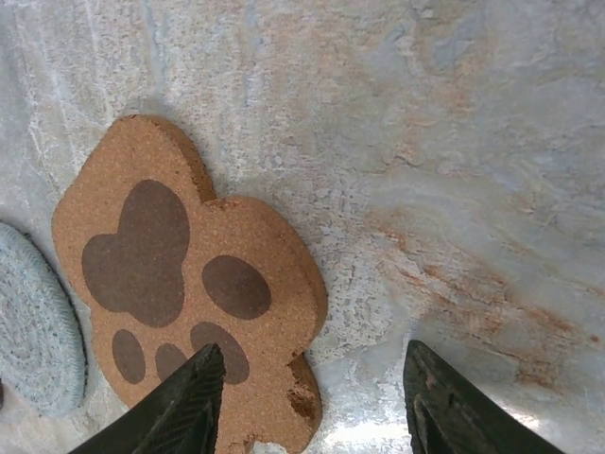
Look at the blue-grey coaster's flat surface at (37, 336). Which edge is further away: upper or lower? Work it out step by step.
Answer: Normal (right, down, forward): x=-0.46, y=0.26, z=-0.85
Result: The lower edge
